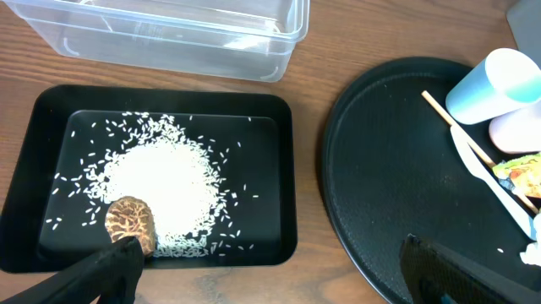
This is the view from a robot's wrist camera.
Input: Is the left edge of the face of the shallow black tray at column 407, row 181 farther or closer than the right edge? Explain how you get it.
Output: Normal (right, down, forward): [0.12, -0.33, -0.94]
Result: closer
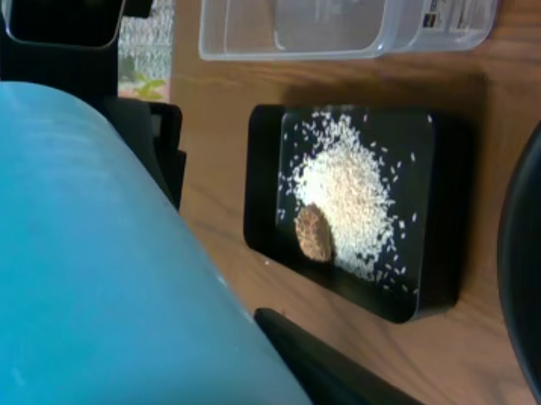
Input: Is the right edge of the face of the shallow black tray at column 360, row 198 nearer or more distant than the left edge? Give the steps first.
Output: Normal (right, down, forward): [-0.84, 0.03, -0.53]
Result: nearer
